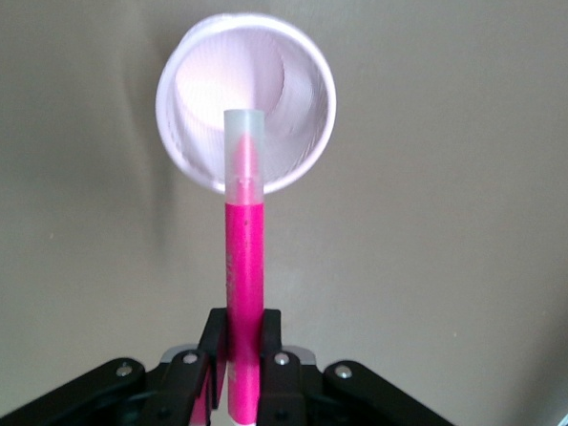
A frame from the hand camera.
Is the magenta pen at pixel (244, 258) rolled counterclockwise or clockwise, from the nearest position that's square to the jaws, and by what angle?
CW by 1°.
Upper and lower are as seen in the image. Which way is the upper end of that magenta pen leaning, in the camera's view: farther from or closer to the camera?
Closer.
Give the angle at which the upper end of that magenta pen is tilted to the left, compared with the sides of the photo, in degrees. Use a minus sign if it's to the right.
0
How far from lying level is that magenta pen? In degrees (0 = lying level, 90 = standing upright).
21°.
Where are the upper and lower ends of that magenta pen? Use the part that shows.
(243, 110) and (245, 424)
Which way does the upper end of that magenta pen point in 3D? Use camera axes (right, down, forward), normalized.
[0.01, -0.99, -0.14]
